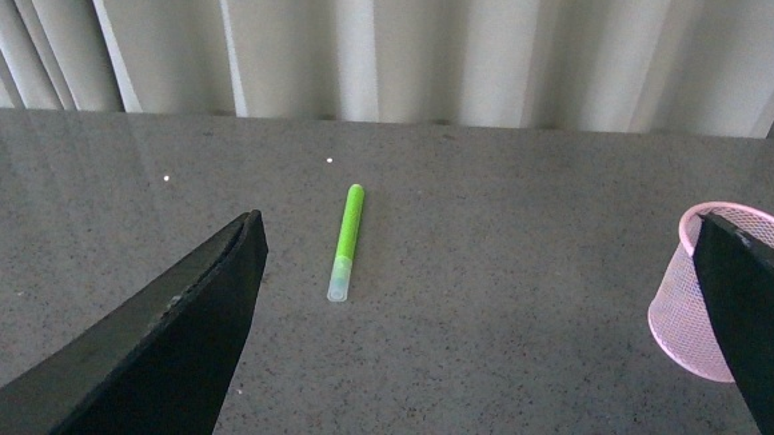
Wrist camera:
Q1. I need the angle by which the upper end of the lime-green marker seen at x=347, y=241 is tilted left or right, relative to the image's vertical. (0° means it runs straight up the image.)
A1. 11° right.

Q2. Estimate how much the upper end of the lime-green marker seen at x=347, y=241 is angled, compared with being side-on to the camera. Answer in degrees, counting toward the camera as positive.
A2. -44

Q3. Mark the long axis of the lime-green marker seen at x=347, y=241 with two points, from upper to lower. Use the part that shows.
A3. x=358, y=184 and x=335, y=301

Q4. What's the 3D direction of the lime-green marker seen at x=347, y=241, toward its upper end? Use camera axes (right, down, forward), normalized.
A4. x=0.07, y=-0.69, z=0.72

